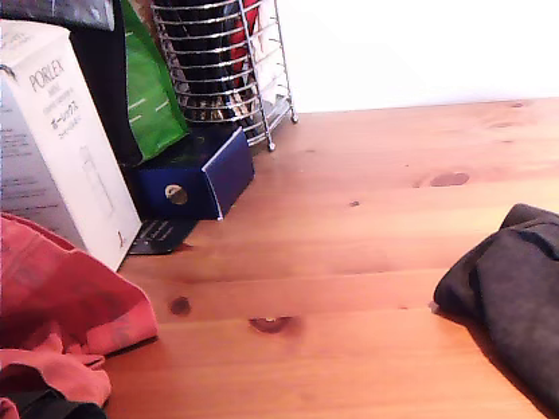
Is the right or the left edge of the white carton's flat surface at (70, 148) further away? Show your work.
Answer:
Normal (right, down, forward): x=0.98, y=-0.09, z=-0.19
Result: the right edge
